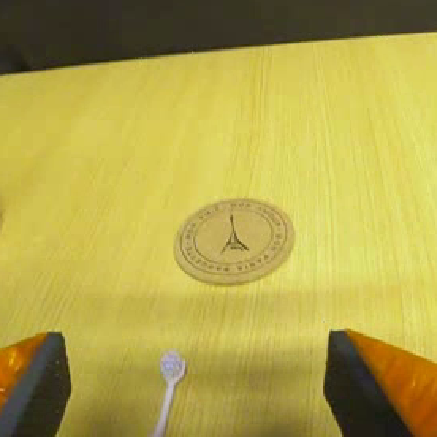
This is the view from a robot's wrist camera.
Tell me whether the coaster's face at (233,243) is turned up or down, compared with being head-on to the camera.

up

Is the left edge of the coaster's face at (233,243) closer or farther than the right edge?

farther

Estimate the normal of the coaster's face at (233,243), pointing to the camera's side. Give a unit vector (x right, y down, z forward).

(-0.18, -0.66, -0.73)

